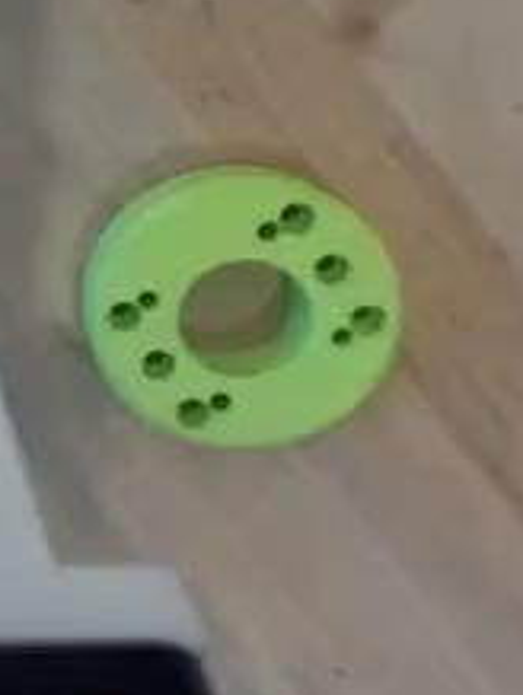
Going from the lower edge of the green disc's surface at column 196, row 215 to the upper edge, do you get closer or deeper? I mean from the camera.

closer

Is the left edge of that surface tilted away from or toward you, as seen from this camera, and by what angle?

15 deg toward me

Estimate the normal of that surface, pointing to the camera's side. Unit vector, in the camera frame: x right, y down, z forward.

(0.27, 0.40, -0.88)

